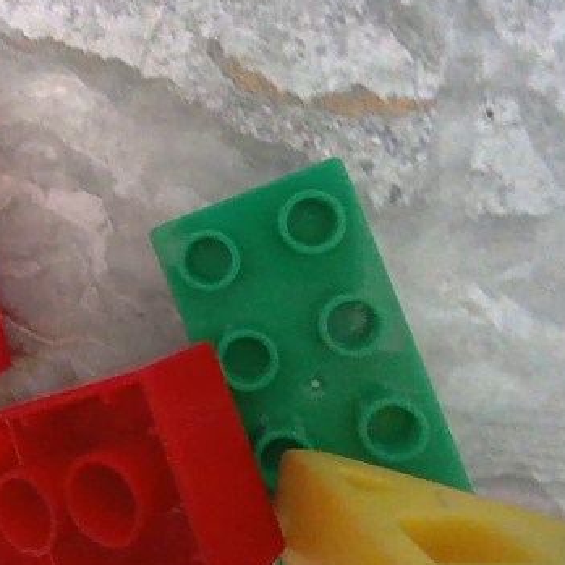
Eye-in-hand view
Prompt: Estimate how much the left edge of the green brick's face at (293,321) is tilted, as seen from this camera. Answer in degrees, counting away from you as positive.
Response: -6

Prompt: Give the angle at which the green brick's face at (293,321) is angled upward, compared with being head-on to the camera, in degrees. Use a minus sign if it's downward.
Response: -6

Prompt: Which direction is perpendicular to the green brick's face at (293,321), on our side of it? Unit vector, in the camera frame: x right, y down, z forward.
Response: (0.08, 0.05, -1.00)

